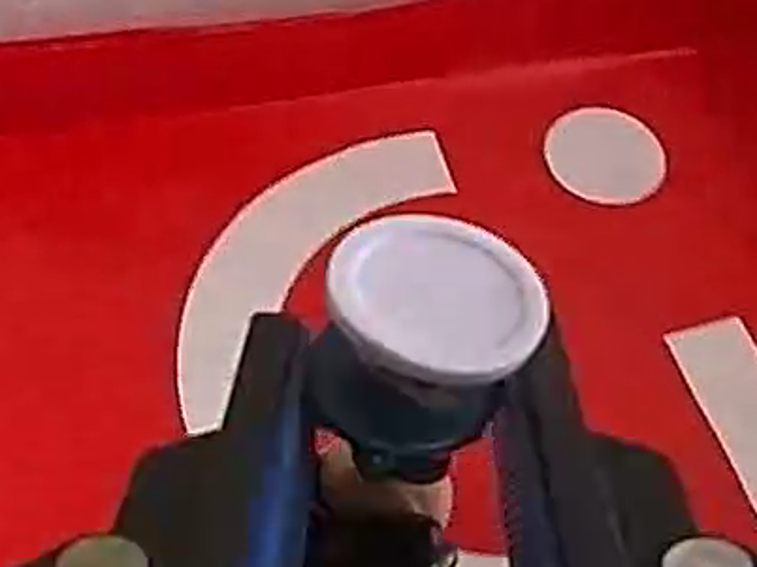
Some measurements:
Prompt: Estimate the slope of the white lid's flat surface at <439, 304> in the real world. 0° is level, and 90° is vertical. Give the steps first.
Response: Normal (right, down, forward): [0.19, -0.61, -0.77]
Up: [0.09, -0.59, -0.80]
Result: 6°

